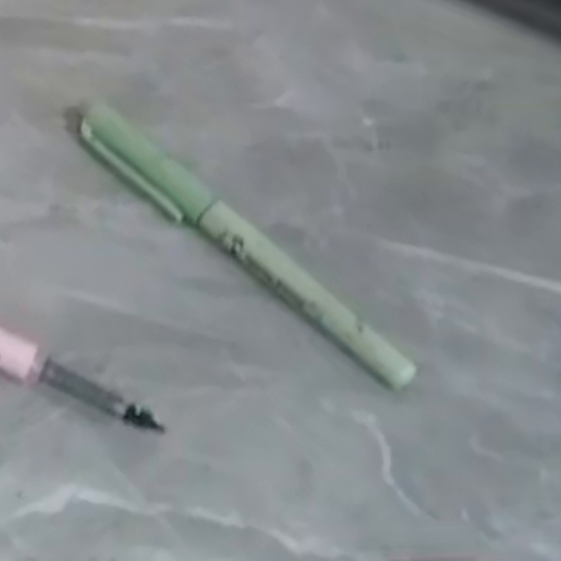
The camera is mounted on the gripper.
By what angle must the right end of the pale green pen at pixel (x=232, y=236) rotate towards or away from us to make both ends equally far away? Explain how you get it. Ends: right (x=413, y=379); left (x=72, y=110)
Axis, left to right (right, down, forward): [0.76, 0.63, -0.15]
Result: turn it 11° away from us
